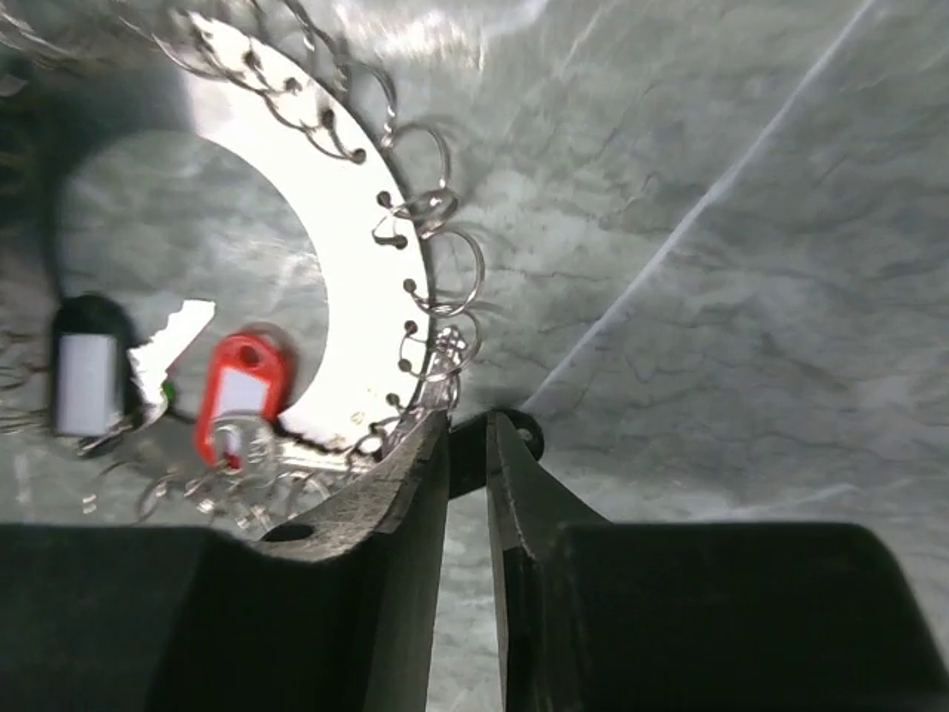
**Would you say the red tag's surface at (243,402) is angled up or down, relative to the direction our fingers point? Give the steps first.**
Normal (right, down, forward): [-0.19, 0.34, -0.92]
Fingers: [0.02, -0.77, 0.64]
Result: Up.

